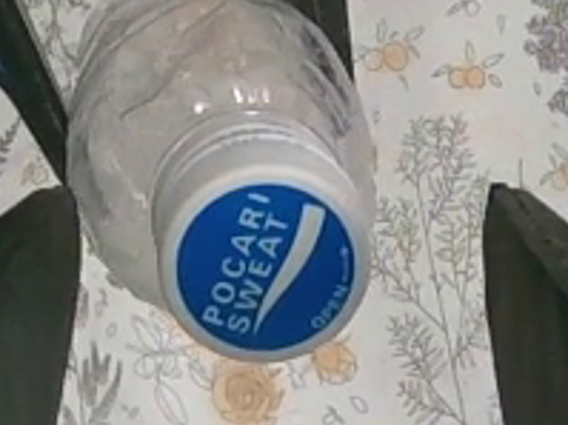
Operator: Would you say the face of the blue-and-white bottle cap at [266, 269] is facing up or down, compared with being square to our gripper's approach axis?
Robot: up
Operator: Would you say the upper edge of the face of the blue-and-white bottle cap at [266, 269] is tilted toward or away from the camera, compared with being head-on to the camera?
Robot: toward
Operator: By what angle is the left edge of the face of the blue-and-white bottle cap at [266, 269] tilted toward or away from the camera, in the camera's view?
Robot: toward by 8°
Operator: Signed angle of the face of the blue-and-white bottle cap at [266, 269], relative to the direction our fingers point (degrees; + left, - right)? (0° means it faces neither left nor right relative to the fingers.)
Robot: -10
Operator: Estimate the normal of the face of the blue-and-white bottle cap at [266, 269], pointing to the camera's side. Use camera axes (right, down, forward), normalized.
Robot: [0.14, 0.38, -0.91]
